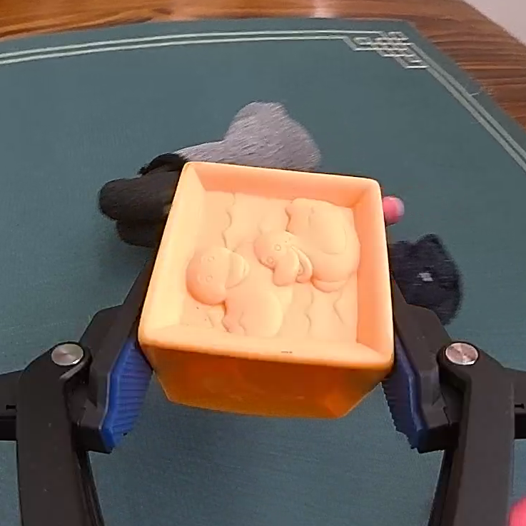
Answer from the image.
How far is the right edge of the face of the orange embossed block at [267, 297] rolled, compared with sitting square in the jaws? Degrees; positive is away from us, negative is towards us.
2
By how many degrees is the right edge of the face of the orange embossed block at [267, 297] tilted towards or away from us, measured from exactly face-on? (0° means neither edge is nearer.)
4 deg away from us
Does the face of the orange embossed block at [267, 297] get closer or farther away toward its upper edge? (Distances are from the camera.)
Farther away
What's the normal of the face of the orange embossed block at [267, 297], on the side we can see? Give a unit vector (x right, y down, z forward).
(0.05, -0.54, -0.84)
